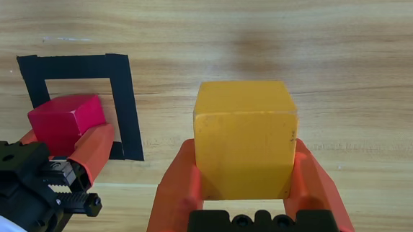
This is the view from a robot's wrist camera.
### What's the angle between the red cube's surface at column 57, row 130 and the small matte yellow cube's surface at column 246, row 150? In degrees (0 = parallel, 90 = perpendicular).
4°

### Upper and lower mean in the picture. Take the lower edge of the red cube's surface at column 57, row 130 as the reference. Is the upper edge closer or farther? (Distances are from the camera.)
Closer

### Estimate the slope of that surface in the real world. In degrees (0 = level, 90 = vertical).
3°

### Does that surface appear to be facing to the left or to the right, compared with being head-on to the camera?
Left

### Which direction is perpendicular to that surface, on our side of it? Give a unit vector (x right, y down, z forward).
x=-0.14, y=0.40, z=-0.91

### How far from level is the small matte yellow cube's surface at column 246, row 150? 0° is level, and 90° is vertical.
5°

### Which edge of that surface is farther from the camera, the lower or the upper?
Lower

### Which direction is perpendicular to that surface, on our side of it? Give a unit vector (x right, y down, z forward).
x=-0.08, y=0.38, z=-0.92

